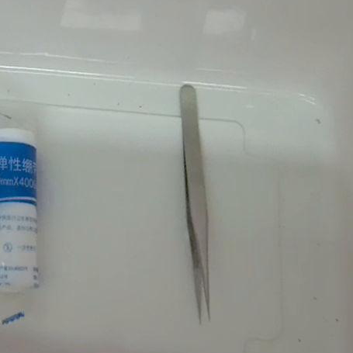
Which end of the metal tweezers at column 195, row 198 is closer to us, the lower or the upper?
Lower
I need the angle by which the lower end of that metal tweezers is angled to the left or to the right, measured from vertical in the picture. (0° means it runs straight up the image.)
Right by 4 degrees
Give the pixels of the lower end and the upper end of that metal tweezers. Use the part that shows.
column 205, row 322 and column 186, row 84
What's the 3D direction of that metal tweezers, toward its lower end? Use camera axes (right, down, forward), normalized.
[0.05, 0.97, -0.22]
